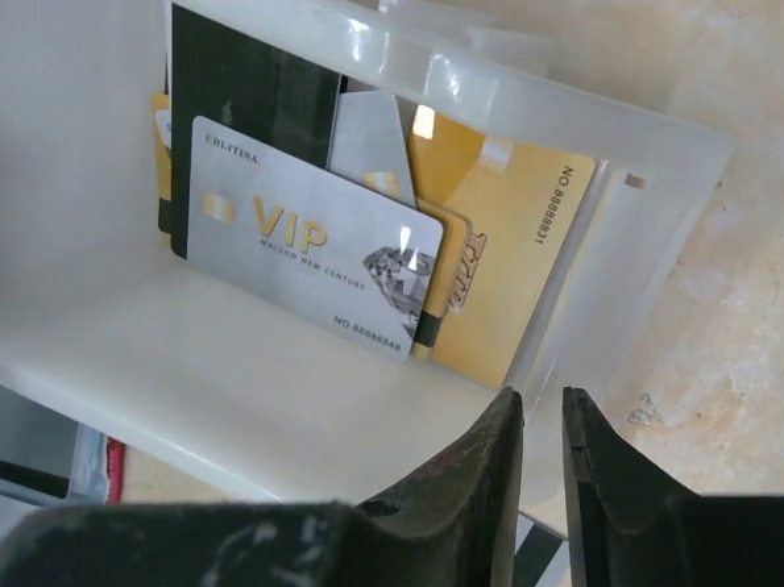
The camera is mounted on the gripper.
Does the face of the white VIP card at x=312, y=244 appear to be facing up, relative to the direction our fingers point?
Yes.
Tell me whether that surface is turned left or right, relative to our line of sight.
Left.
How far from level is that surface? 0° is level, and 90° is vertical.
8°.
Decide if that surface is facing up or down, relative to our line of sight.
Down.
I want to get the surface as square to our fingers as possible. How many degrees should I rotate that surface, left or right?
Turn it right by 10°.
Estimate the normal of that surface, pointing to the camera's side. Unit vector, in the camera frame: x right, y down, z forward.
[-0.40, 0.25, -0.88]
